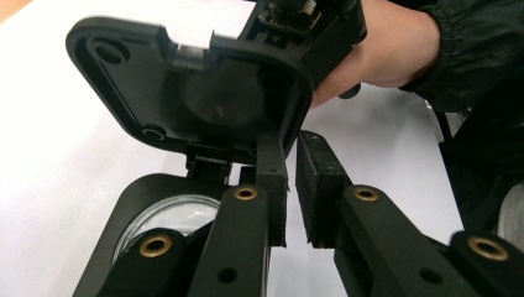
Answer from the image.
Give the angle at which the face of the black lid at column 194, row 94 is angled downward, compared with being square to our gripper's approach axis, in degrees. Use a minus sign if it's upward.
37
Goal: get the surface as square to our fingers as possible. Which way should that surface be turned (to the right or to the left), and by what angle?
Turn it 5 degrees right.
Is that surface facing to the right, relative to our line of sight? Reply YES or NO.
NO
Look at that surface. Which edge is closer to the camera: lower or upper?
Upper.
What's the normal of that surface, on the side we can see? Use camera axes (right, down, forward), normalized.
(-0.08, 0.82, -0.56)
